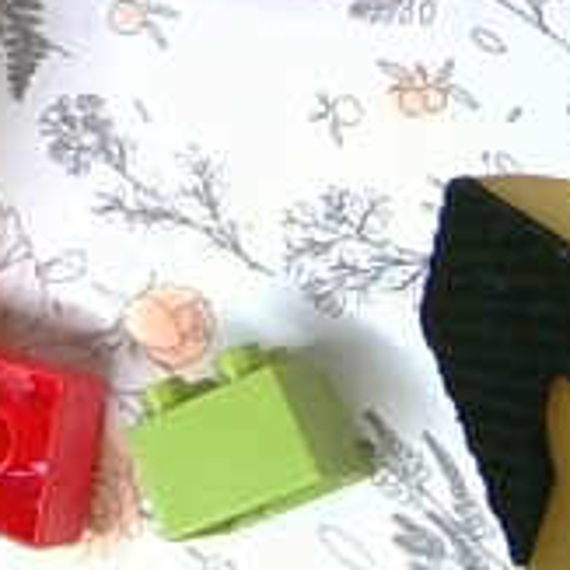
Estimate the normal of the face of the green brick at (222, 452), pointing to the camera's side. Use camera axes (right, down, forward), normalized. x=-0.31, y=-0.04, z=-0.95
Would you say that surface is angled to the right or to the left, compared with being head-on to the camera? to the left
